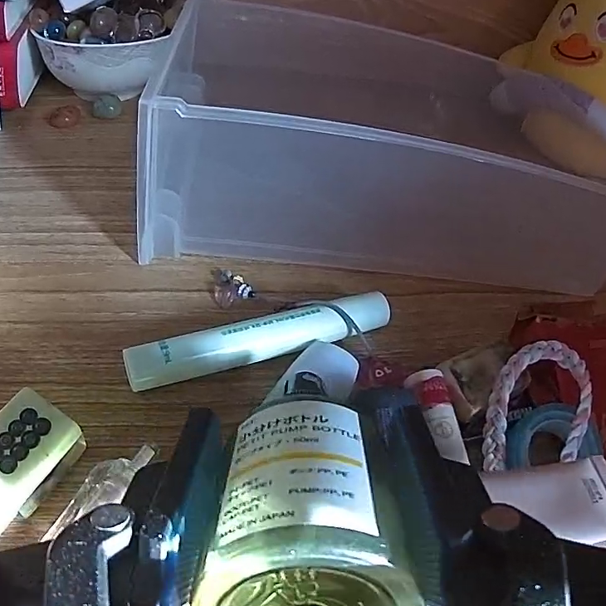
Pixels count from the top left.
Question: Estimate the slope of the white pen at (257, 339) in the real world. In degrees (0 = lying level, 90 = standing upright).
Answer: 1°

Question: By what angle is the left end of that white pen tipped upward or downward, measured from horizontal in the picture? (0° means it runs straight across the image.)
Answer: 15° down

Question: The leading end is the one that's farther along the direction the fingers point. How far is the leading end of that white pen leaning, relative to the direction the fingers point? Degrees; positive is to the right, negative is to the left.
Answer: 62

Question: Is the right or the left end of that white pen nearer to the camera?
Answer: left

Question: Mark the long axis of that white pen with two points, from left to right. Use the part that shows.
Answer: (125, 373) and (389, 303)

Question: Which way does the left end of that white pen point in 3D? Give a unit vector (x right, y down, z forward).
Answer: x=-0.88, y=0.22, z=-0.43

